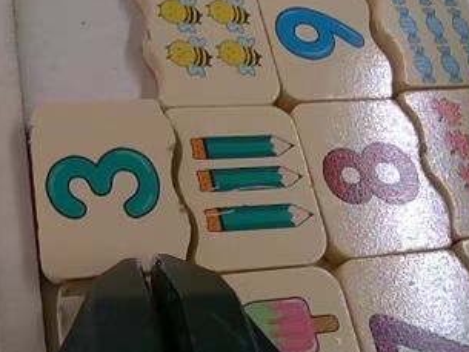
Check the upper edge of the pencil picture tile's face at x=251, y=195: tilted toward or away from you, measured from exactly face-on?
away
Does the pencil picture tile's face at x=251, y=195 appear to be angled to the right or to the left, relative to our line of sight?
right
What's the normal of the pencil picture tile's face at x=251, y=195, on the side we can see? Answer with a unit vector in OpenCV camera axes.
(0.33, -0.45, -0.83)
